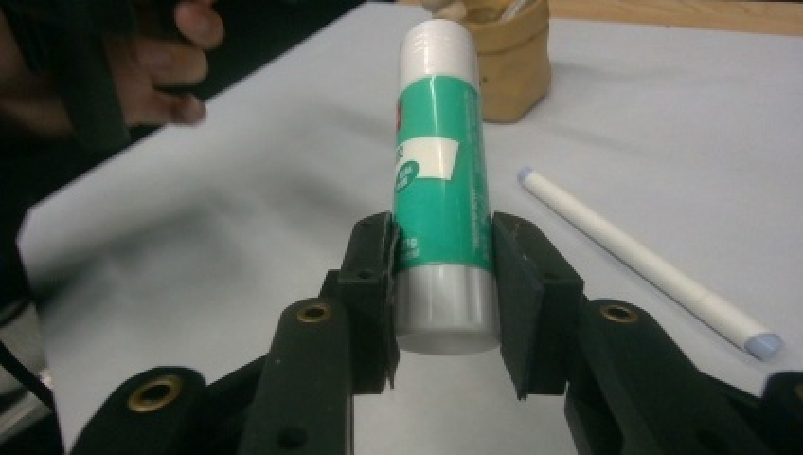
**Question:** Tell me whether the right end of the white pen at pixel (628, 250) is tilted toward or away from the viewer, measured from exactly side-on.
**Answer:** Toward.

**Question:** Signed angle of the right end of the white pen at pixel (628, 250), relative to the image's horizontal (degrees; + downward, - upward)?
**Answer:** 35

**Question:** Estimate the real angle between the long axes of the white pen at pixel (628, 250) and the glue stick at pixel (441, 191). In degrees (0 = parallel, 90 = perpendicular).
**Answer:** 36°.

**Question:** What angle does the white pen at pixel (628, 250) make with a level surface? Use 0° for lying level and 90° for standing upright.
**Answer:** 1°.

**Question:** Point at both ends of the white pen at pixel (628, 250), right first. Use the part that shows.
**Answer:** (773, 352) and (519, 172)

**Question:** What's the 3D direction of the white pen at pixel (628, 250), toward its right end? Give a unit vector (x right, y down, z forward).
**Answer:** [0.45, 0.55, -0.70]

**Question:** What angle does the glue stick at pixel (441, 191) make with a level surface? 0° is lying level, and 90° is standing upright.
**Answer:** 15°.

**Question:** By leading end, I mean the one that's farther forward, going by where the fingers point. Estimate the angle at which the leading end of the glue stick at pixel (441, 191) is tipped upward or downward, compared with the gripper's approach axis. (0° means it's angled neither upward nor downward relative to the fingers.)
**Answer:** 44° up.

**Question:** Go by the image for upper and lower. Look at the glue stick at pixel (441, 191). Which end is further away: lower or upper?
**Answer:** Upper.

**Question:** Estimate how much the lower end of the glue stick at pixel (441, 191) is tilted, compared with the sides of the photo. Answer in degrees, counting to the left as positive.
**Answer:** -3

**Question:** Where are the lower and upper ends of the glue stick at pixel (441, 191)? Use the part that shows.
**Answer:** (448, 354) and (433, 19)

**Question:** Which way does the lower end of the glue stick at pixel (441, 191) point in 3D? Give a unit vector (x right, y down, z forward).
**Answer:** [-0.01, 0.89, -0.46]

